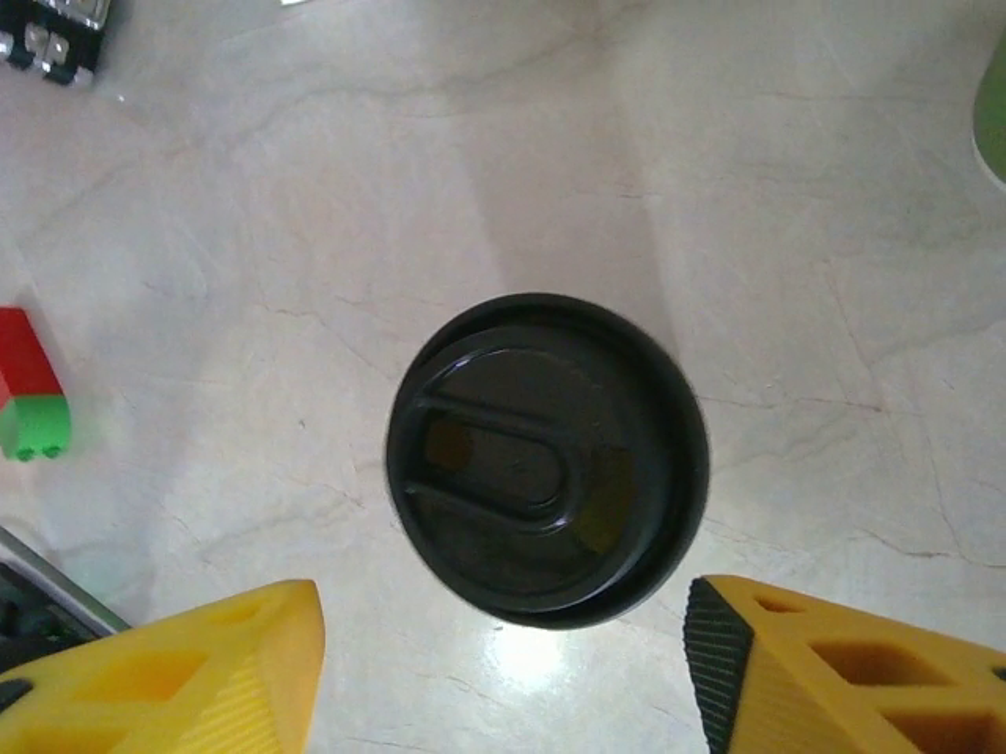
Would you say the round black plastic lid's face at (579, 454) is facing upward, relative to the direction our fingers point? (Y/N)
Y

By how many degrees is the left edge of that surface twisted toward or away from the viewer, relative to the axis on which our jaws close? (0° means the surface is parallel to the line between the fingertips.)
22 degrees away from the viewer

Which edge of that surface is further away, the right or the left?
the left edge

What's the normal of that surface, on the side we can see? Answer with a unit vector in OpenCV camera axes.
x=-0.38, y=0.04, z=-0.92

